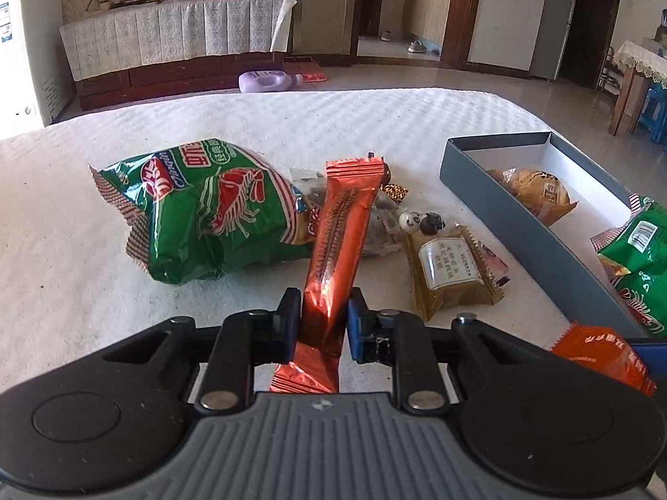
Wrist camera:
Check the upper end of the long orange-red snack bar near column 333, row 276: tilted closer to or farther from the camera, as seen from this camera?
farther
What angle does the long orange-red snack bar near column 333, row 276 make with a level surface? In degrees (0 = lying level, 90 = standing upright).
27°
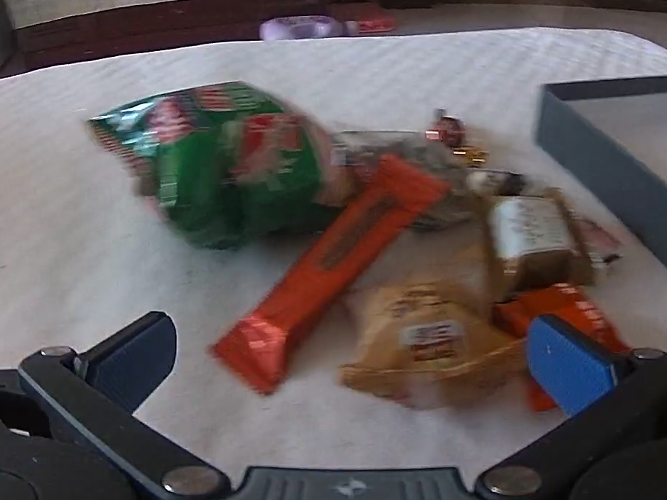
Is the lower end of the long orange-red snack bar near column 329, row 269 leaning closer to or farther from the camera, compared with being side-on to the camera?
closer
